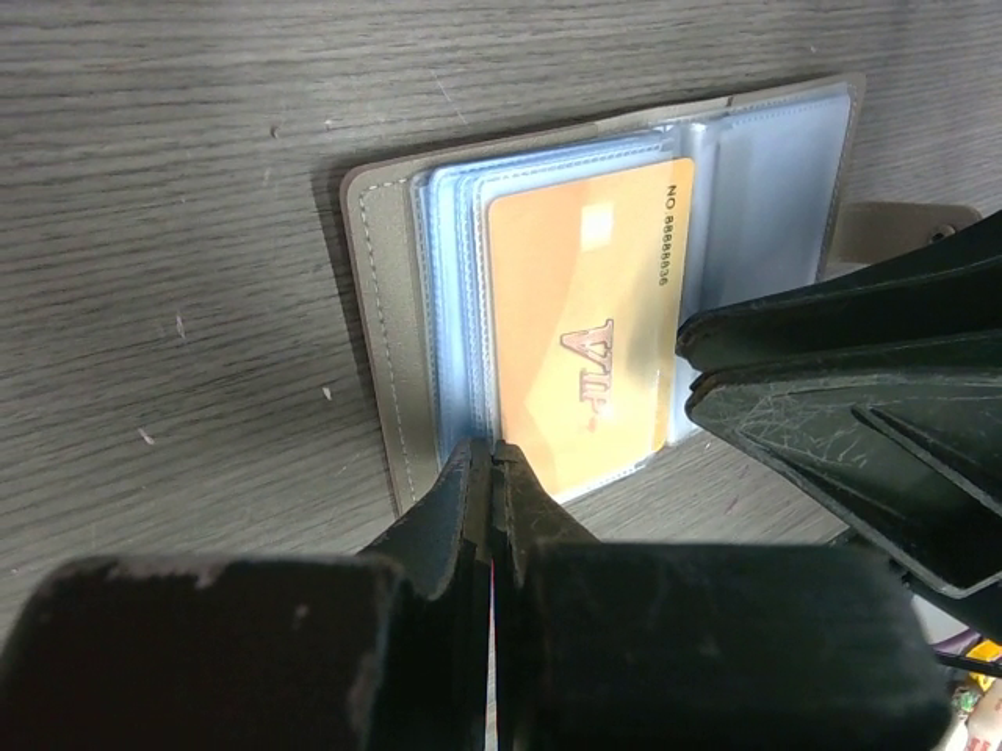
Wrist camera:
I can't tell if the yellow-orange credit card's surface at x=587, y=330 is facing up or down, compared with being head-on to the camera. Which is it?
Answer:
Down.
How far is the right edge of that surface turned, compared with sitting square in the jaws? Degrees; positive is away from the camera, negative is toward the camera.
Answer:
29
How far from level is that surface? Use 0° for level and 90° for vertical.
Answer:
3 degrees.
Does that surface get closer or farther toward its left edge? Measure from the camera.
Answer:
Closer.
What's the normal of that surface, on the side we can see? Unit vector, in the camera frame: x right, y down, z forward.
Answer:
[0.49, 0.40, -0.77]
